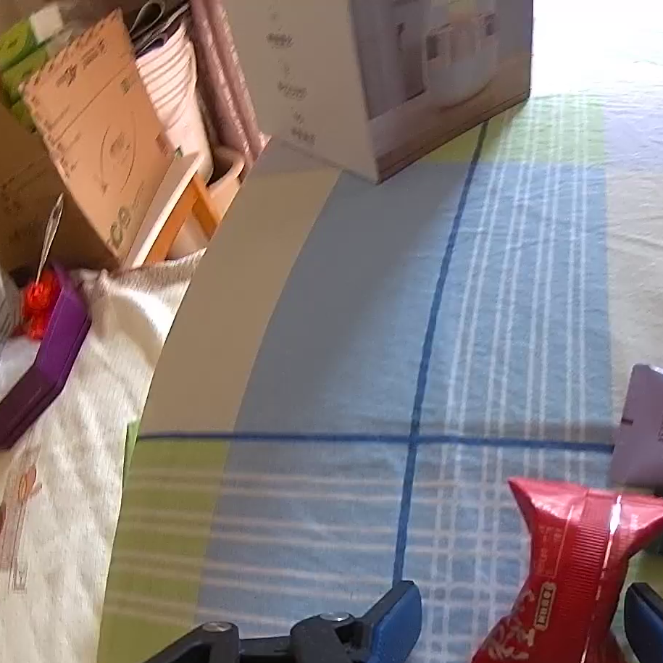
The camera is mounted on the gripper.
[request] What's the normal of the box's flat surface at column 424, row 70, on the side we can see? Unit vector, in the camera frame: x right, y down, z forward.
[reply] x=0.61, y=0.48, z=-0.62
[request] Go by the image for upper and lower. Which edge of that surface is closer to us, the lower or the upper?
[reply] The upper edge
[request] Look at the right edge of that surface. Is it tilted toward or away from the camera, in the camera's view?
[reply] Away from the camera
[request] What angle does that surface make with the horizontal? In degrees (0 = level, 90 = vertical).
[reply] 89 degrees
